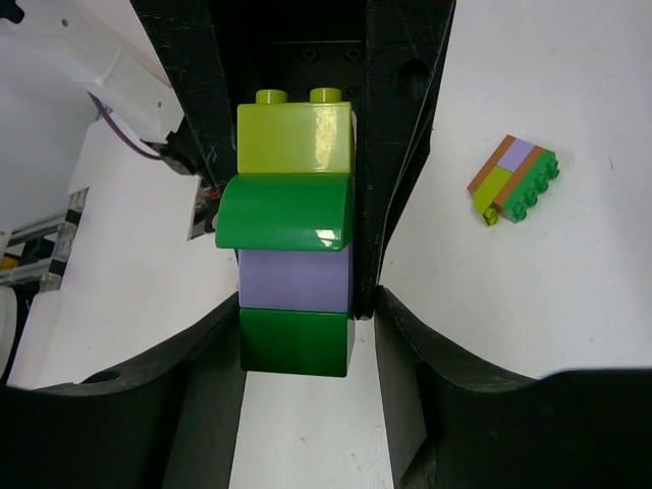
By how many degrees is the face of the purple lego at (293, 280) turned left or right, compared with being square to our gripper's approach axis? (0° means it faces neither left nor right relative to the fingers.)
10 degrees left
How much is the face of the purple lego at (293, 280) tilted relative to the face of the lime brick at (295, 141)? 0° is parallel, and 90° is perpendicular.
1 degree
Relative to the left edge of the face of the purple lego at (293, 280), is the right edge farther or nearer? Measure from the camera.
Nearer
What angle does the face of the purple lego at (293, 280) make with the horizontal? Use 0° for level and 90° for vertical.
40 degrees
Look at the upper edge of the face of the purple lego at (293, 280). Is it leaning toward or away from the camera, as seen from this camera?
Toward
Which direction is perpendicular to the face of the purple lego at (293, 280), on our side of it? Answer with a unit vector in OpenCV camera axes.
(-0.15, 0.21, -0.97)
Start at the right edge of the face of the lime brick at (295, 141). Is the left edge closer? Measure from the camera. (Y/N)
N
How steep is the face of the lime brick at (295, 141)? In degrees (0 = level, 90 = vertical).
40 degrees
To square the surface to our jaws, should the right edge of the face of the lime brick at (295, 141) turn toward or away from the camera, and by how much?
Turn it 7 degrees away from the camera
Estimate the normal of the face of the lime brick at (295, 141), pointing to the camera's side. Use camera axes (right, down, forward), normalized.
(-0.14, 0.19, -0.97)
